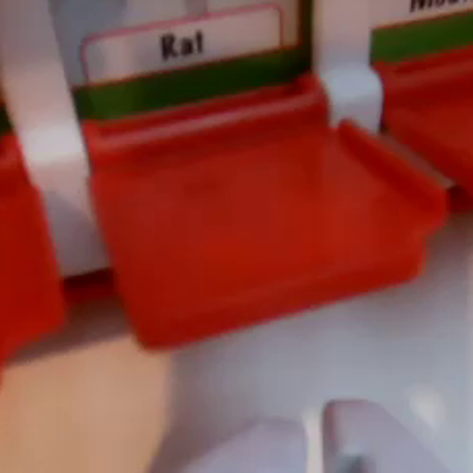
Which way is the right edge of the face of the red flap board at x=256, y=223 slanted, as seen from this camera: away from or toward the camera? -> Toward.
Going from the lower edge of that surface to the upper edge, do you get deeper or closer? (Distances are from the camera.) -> Deeper.
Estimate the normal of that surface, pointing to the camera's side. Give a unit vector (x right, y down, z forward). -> (-0.10, -0.88, -0.46)
